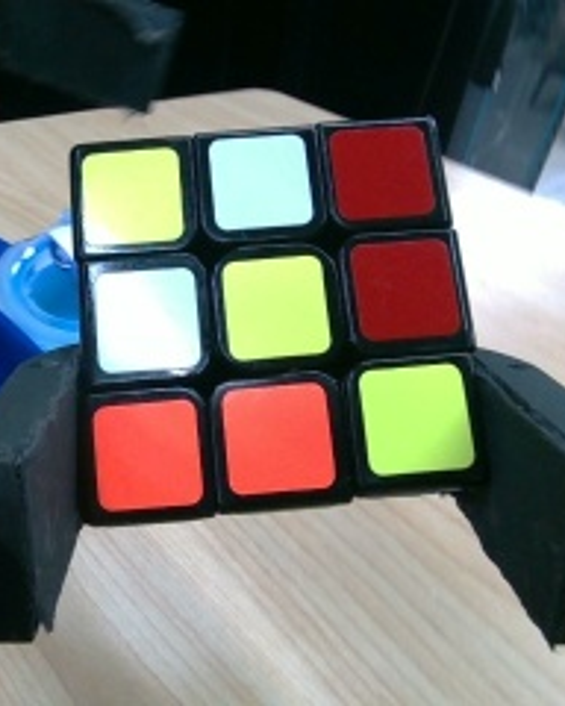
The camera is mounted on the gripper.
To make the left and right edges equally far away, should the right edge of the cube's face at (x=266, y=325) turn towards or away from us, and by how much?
Turn it 2° towards us.
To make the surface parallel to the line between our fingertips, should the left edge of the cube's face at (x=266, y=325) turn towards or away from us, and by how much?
Turn it 3° towards us.
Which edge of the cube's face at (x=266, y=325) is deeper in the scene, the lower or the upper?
Upper.
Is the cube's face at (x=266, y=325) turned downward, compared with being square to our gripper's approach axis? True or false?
False.
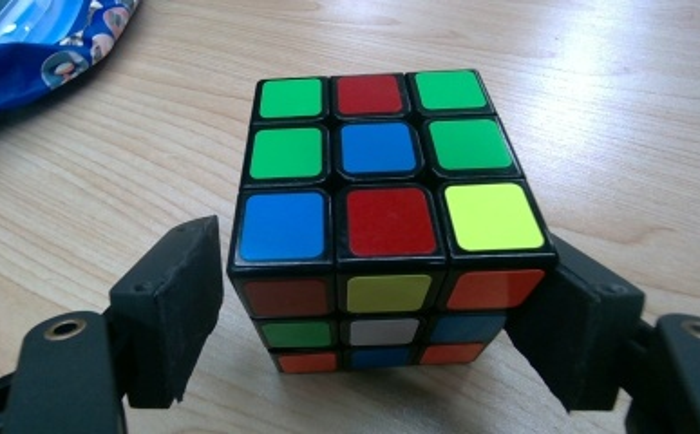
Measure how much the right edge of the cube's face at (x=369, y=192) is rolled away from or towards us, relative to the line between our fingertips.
2° towards.
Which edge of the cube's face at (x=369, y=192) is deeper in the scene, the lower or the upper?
Upper.
